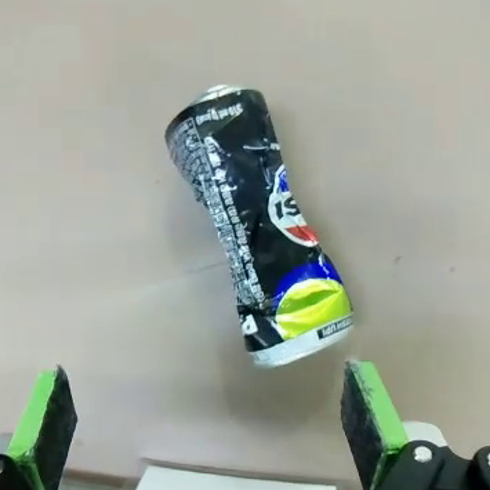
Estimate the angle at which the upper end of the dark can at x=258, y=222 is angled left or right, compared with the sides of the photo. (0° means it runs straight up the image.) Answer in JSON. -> {"direction": "left", "degrees": 21}
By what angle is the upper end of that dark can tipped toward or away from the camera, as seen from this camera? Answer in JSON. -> {"direction": "away", "degrees": 5}
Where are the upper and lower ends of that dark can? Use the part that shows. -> x=205, y=90 and x=308, y=354
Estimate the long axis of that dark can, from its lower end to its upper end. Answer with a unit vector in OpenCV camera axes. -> (-0.36, -0.93, 0.05)
